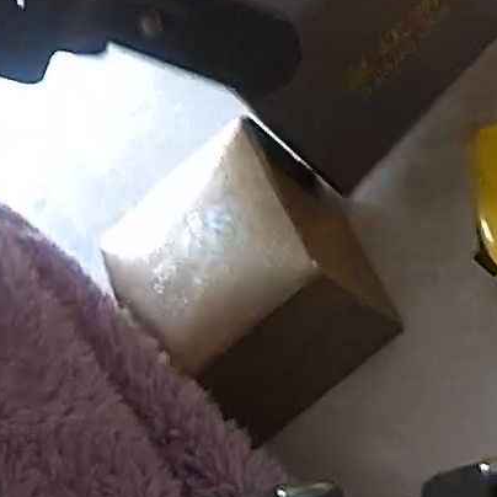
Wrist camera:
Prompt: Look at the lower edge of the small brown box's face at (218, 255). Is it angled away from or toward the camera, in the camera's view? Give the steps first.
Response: Normal (right, down, forward): [-0.58, -0.40, -0.71]
Result: toward

